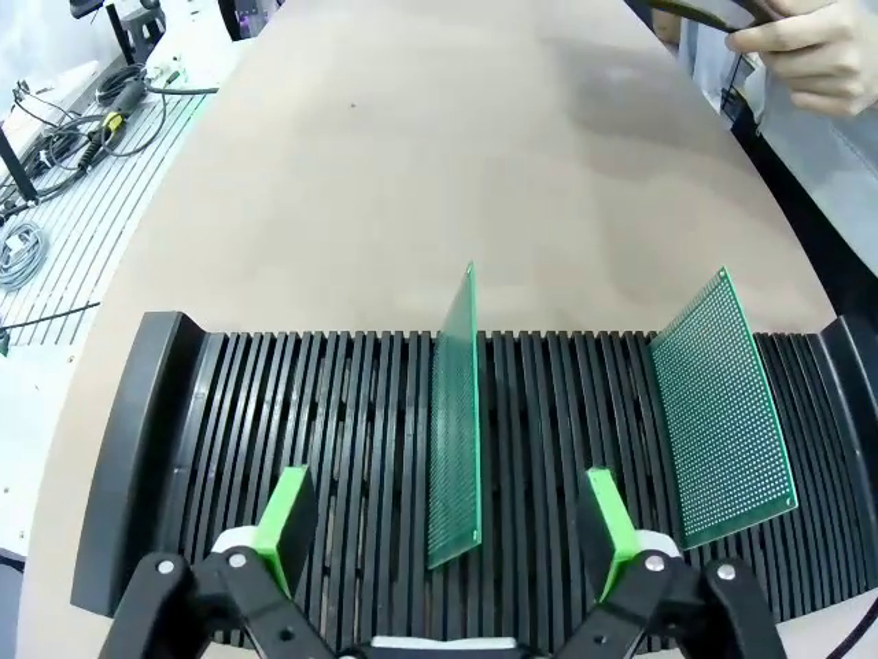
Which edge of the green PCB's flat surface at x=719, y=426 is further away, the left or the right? Left.
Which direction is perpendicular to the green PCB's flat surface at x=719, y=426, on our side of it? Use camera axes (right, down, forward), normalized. [-0.98, -0.13, -0.15]
